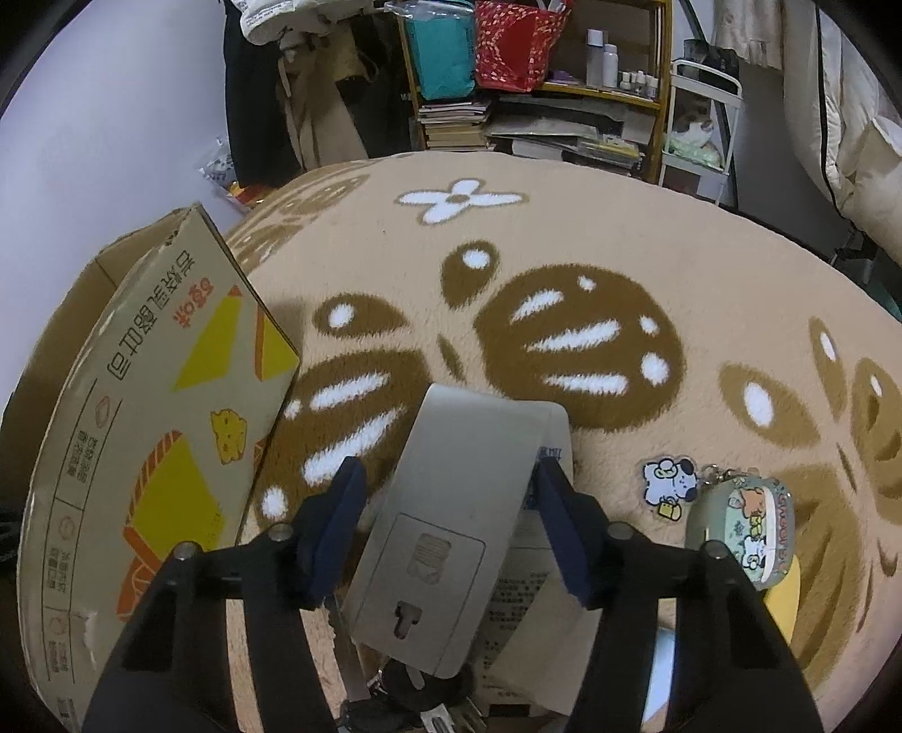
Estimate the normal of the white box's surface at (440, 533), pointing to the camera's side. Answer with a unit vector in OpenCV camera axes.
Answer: (-0.19, -0.50, -0.84)
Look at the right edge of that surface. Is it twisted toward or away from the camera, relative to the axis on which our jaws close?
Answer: Toward the camera.
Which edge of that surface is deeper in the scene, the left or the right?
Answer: The left edge.
